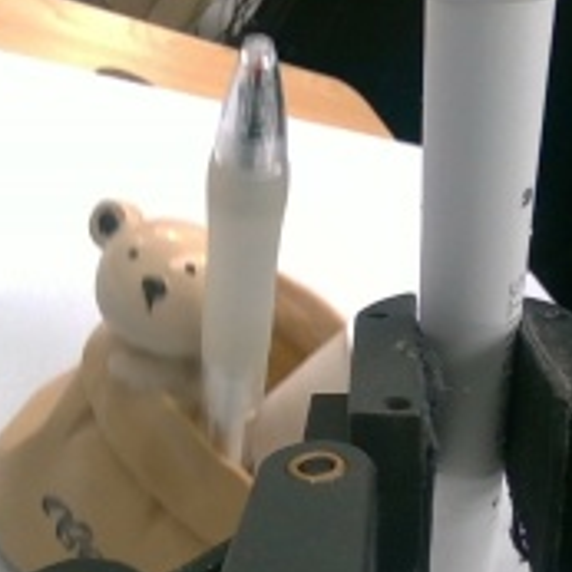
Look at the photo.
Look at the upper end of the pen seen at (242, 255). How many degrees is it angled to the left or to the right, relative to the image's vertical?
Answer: 3 degrees right
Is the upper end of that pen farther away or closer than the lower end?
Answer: closer
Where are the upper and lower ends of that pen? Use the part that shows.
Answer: (255, 34) and (231, 464)
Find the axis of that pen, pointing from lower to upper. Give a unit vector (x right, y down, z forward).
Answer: [0.09, -0.75, -0.66]
